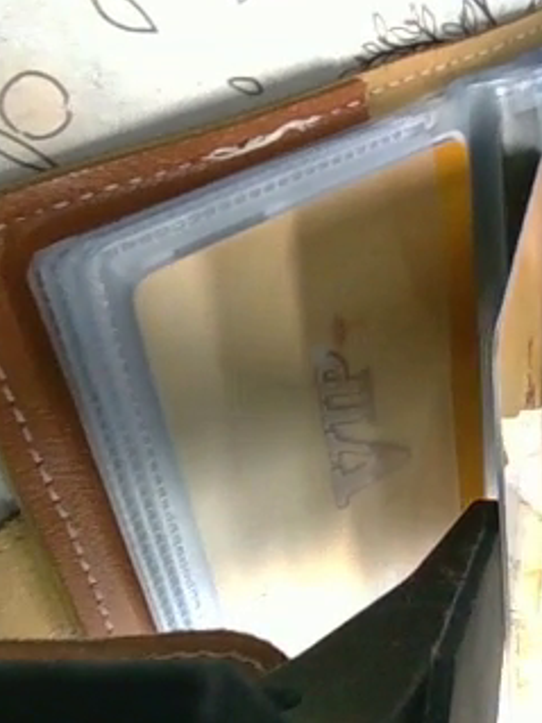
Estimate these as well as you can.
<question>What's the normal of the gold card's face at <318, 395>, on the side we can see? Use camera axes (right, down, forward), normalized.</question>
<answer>[0.55, 0.40, -0.73]</answer>
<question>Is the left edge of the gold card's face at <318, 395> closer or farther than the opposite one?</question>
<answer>closer</answer>
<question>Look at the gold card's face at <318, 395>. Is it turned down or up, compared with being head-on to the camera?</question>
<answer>down</answer>
